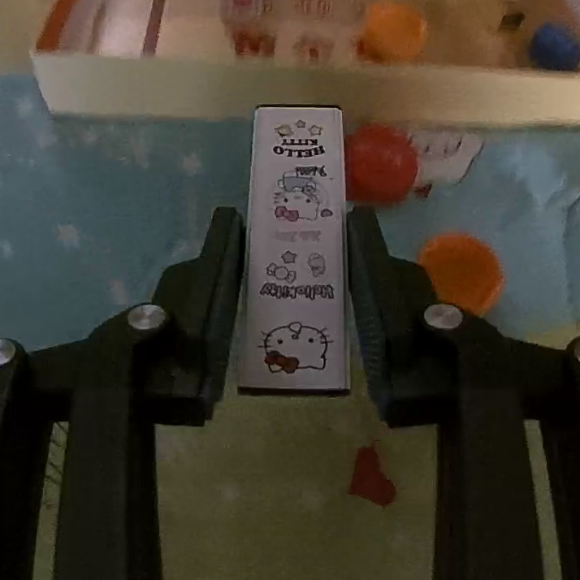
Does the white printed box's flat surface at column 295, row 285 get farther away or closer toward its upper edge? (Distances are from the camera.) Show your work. Normal (right, down, forward): (0.02, -0.24, -0.97)
Result: farther away
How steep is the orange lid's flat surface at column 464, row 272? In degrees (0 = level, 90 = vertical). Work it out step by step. Normal (right, down, forward): (0.11, -0.25, -0.96)
Up: (0.11, -0.36, -0.93)
Result: 6°
